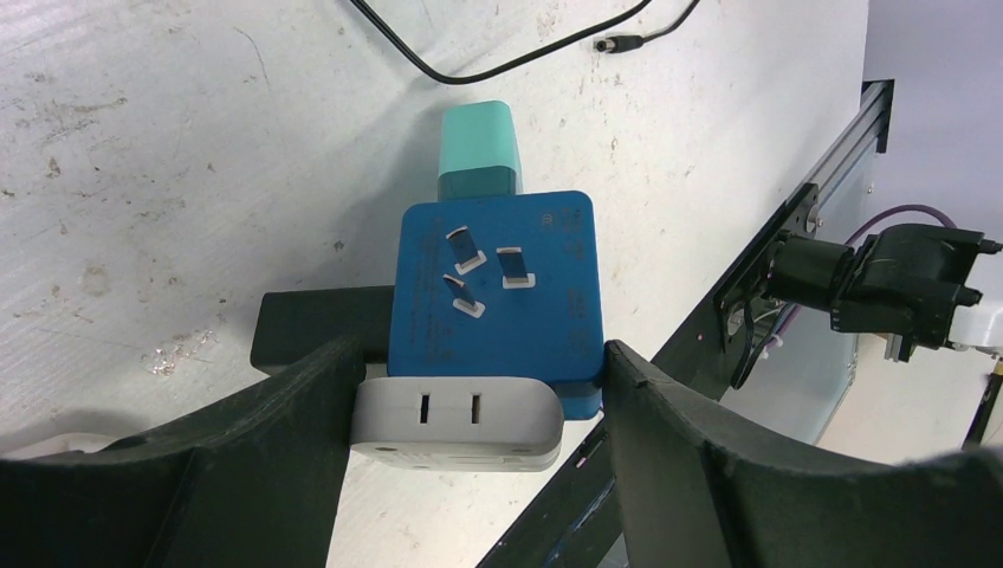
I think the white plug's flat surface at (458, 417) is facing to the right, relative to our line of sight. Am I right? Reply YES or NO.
NO
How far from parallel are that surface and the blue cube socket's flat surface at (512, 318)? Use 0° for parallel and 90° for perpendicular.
3°
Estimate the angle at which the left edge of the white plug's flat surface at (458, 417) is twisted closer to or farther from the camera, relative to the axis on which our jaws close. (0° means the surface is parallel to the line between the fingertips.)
farther by 5°
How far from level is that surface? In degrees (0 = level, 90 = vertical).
60°
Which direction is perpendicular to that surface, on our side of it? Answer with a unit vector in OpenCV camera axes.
(-0.09, -0.36, -0.93)
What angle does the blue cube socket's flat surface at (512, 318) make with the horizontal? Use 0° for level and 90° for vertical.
63°
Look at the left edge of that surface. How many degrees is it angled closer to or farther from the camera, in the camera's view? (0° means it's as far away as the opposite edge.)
farther by 7°
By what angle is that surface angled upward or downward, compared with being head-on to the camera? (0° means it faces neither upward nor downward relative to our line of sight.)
up by 19°
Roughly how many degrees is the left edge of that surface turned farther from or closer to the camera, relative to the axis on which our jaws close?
farther by 8°
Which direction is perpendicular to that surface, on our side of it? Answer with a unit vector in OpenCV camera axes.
(-0.13, -0.39, -0.91)
